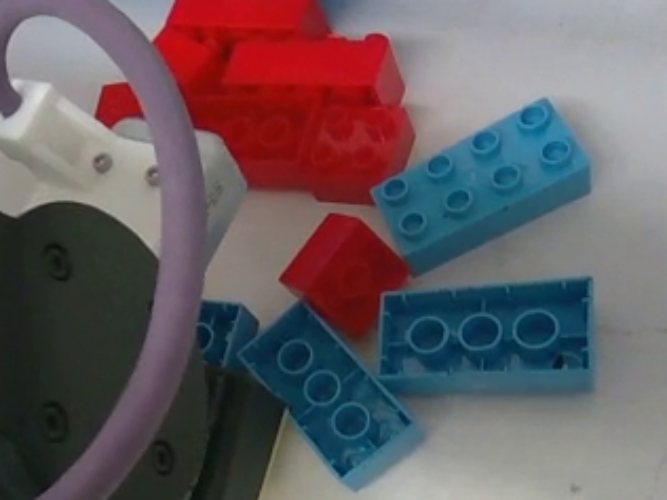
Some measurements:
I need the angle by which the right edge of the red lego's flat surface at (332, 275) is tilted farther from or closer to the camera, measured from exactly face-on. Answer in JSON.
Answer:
{"direction": "farther", "degrees": 32}
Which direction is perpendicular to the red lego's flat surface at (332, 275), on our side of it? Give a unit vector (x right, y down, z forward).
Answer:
(0.52, 0.11, -0.85)
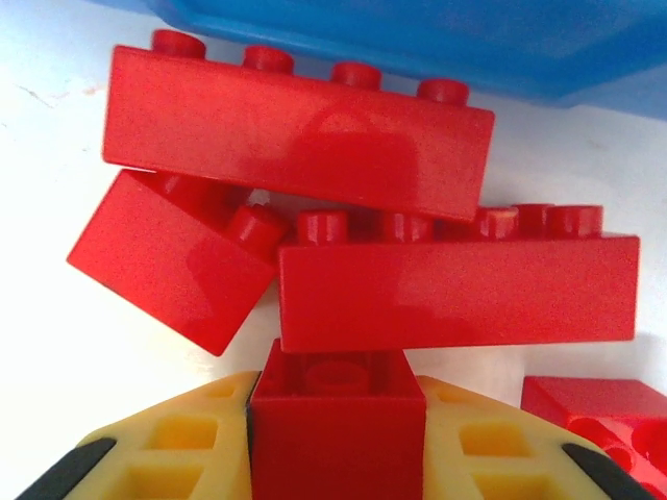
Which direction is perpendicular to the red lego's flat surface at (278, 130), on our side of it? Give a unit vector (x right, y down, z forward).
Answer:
(0.02, 0.06, -1.00)
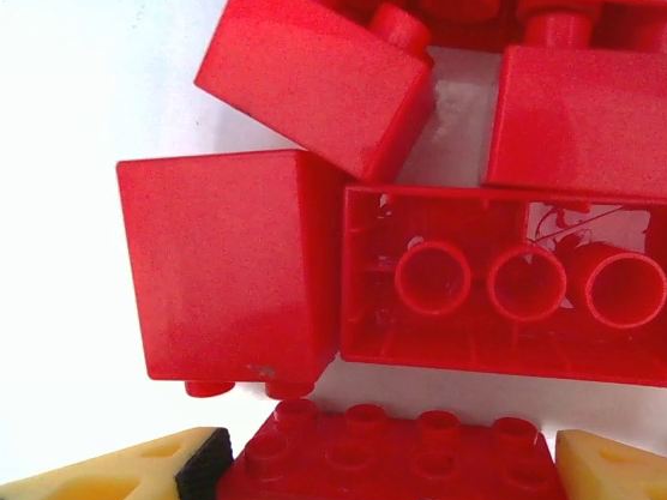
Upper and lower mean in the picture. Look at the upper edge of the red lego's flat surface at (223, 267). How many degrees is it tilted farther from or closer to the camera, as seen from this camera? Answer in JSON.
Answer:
{"direction": "closer", "degrees": 10}
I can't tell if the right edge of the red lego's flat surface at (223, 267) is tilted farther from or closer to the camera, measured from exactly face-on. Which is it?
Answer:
Closer
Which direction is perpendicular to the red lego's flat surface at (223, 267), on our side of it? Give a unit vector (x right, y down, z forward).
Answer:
(-0.26, 0.11, -0.96)
